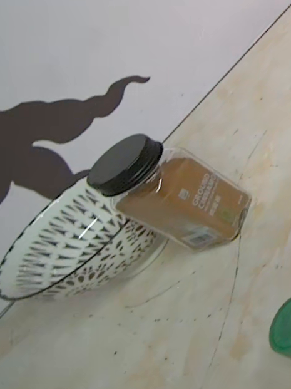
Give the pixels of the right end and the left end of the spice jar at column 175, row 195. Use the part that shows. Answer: column 239, row 232 and column 103, row 154
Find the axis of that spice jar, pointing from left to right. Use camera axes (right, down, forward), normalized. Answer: (0.73, 0.56, 0.39)
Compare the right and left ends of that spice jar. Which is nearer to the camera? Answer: The left end
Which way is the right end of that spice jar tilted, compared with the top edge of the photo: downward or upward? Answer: Downward
